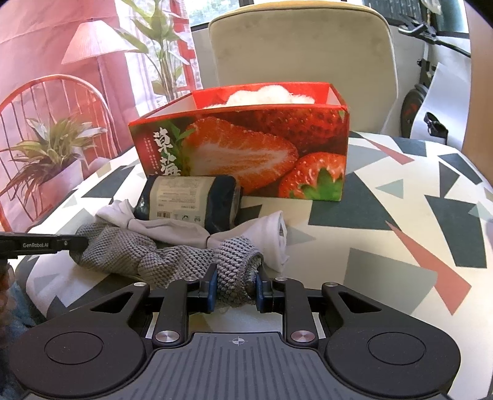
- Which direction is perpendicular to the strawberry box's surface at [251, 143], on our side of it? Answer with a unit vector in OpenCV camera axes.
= x=-0.26, y=0.58, z=-0.77
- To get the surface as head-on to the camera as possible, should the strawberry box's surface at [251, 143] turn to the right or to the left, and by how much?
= Turn it 15° to the right.
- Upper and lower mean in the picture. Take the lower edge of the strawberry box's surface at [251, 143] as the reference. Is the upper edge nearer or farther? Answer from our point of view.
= Nearer.
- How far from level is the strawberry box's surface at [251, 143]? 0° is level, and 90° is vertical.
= 90°.
